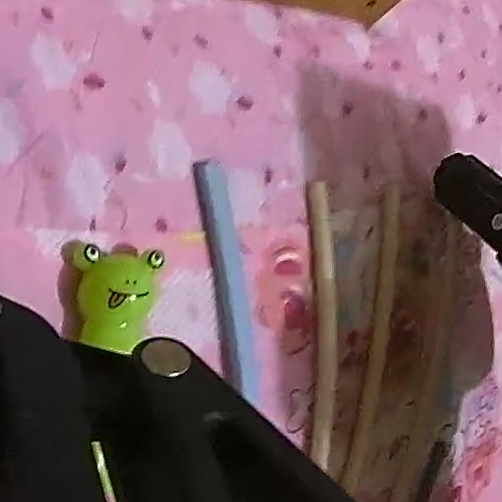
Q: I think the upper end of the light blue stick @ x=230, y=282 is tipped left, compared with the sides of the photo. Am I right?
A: Yep.
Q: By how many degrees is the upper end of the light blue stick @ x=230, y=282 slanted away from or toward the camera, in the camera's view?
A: 3 degrees toward the camera.
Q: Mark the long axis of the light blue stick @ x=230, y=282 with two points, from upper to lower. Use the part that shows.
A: x=203, y=159 and x=246, y=407
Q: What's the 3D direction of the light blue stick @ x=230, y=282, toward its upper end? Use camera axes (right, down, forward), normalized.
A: [-0.25, -0.97, -0.02]
